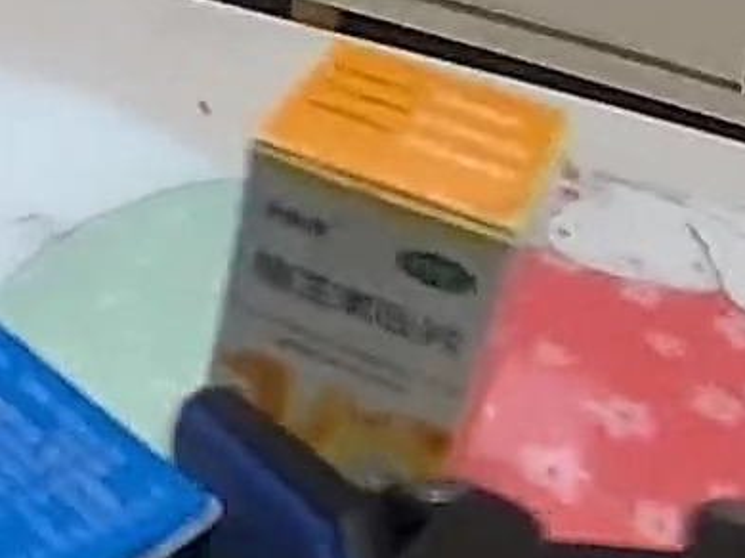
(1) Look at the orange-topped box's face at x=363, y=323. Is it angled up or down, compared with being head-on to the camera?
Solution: Down
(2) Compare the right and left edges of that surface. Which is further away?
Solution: Left
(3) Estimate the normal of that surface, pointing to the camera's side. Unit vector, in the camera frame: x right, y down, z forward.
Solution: (-0.35, 0.46, -0.81)
